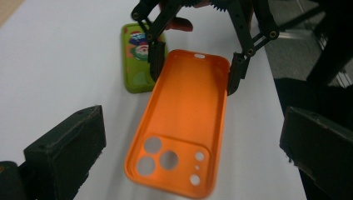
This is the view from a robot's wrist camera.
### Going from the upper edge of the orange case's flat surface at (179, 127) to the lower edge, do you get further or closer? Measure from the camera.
Closer.

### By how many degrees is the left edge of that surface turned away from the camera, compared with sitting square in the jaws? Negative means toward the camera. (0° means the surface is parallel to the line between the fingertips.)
1

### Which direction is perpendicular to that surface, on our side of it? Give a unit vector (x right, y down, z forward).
(-0.02, -0.54, -0.84)

